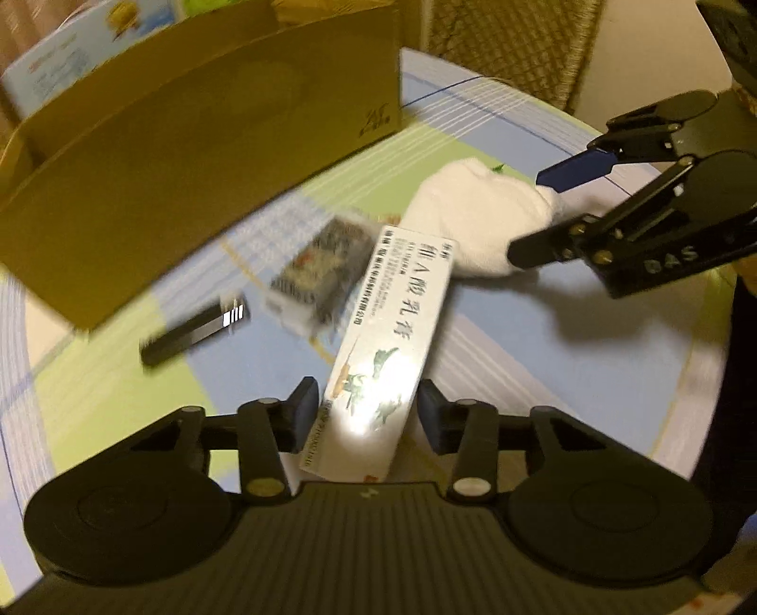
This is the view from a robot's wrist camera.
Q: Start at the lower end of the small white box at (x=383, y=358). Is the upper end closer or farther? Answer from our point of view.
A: farther
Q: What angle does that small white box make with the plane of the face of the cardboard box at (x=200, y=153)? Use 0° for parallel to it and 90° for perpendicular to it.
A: 30 degrees
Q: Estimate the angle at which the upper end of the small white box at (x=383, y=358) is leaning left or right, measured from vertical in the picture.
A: right by 19 degrees
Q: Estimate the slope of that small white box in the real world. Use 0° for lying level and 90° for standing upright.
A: 6 degrees
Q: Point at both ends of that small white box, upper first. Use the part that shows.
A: (x=424, y=231) and (x=338, y=483)
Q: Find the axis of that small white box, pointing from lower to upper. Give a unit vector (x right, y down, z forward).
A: [0.31, -0.87, 0.37]
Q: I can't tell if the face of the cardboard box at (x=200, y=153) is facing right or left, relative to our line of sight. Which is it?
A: right
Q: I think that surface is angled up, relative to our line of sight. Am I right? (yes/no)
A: no
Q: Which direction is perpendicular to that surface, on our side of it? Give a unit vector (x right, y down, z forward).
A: [0.66, 0.66, -0.35]
